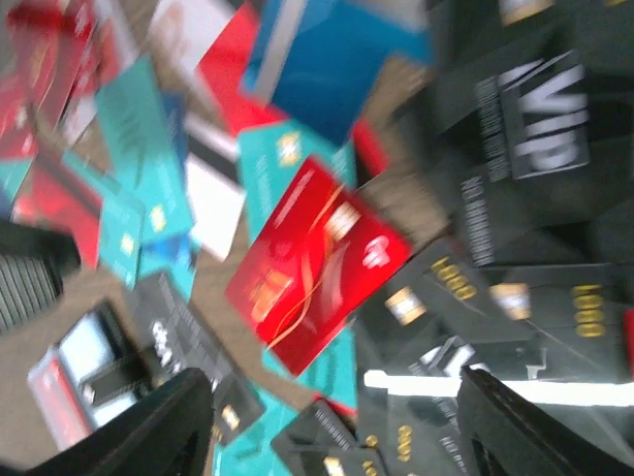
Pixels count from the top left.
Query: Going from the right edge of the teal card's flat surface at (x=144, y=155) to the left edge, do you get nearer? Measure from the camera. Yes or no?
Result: no
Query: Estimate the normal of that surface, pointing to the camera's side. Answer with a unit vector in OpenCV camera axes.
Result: (-0.55, 0.20, -0.81)
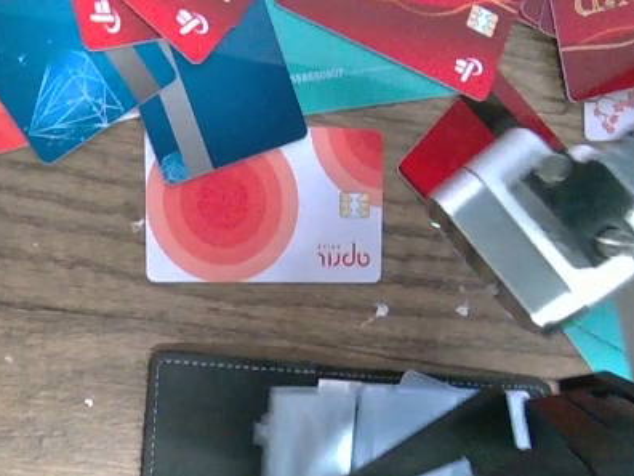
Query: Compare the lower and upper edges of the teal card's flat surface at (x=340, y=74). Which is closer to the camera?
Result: the lower edge
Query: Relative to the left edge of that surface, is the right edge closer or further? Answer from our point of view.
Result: further
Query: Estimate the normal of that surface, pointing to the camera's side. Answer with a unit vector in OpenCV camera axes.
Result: (0.37, -0.12, -0.92)
